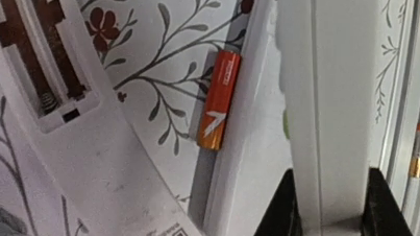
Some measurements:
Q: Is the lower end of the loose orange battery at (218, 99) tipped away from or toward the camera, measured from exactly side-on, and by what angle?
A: away from the camera by 1 degree
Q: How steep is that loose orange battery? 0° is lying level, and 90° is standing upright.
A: 0 degrees
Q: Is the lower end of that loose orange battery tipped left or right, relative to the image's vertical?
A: left
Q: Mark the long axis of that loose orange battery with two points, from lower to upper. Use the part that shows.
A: (206, 149) and (231, 50)
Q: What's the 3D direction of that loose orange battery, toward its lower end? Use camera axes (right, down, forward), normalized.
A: x=-0.25, y=0.97, z=0.07
